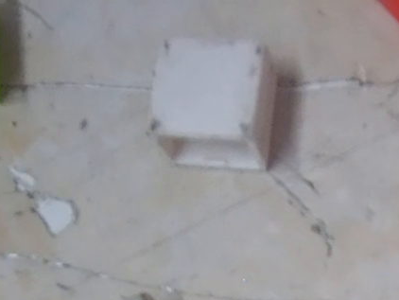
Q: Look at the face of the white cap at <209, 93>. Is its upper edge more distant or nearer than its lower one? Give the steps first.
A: Normal (right, down, forward): (-0.37, -0.52, -0.77)
Result: more distant
